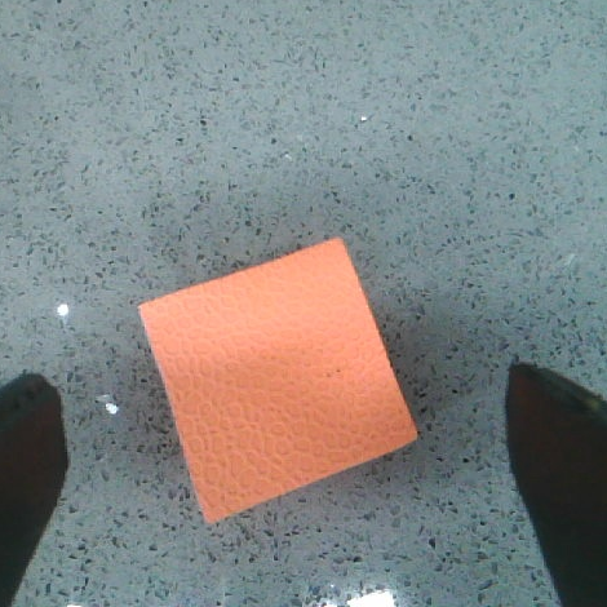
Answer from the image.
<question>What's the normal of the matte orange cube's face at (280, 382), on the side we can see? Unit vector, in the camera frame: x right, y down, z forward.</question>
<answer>(0.06, -0.22, -0.97)</answer>
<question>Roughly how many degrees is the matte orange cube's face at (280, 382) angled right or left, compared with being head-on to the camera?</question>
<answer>Right by 2 degrees</answer>
